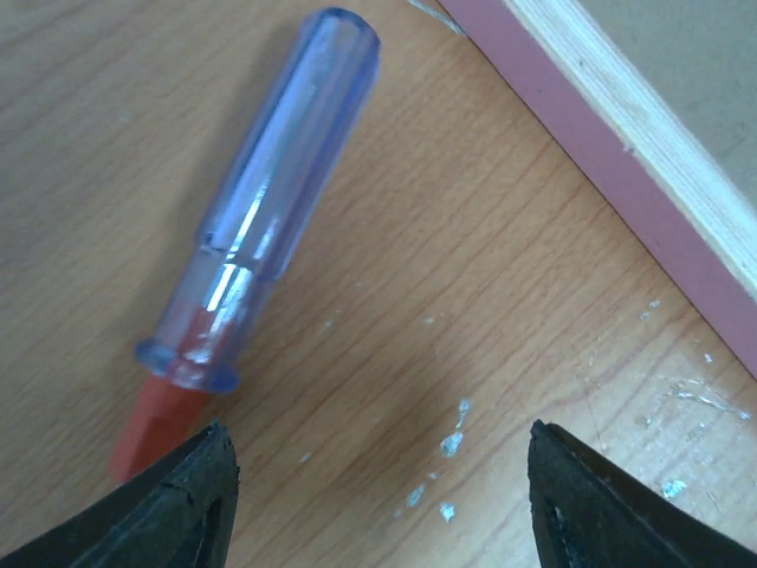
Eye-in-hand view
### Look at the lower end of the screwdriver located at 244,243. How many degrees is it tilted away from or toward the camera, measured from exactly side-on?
toward the camera by 6°

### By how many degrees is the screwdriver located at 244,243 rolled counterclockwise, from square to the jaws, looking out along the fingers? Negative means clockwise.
-28

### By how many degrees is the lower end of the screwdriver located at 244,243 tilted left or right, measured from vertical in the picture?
left by 26°

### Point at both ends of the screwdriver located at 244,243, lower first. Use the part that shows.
131,483 and 356,14

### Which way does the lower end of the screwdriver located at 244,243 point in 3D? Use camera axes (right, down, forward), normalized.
x=-0.40, y=0.91, z=-0.12

